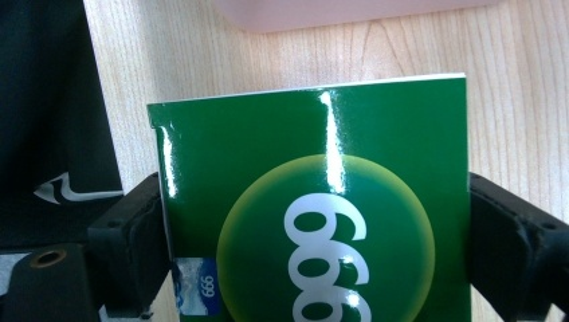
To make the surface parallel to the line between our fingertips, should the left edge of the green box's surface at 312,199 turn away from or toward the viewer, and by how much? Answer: turn it toward the viewer by 3 degrees
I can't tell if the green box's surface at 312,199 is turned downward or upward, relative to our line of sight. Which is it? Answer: down
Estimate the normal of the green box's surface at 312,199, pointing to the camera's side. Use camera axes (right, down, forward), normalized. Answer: (-0.04, 0.13, -0.99)
